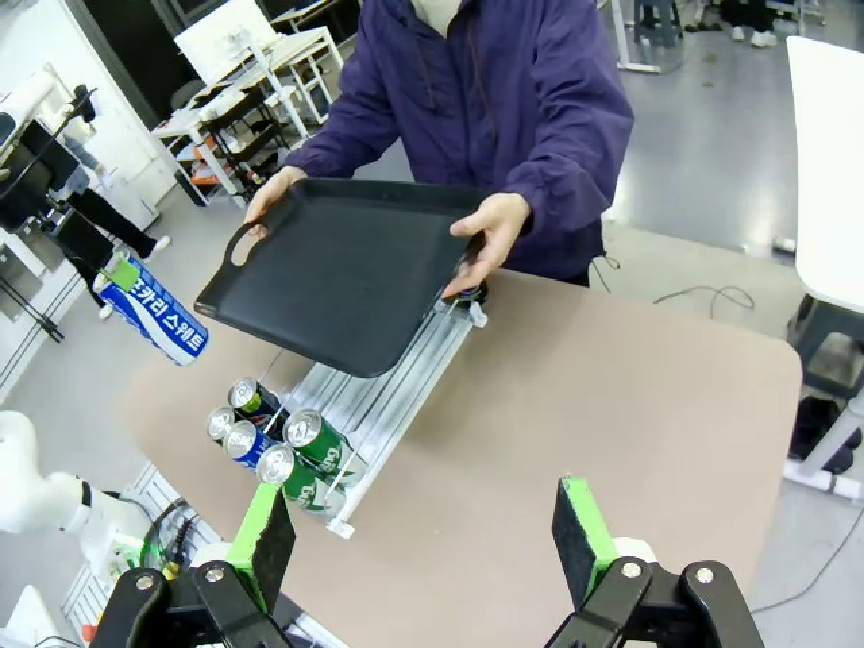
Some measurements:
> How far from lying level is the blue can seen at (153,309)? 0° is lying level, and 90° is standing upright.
86°
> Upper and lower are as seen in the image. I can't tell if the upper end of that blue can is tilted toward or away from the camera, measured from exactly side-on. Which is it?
toward the camera
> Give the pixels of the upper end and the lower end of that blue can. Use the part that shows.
(109,262) and (199,354)
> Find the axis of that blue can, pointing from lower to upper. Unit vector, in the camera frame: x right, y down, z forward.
(-0.26, -0.59, -0.77)
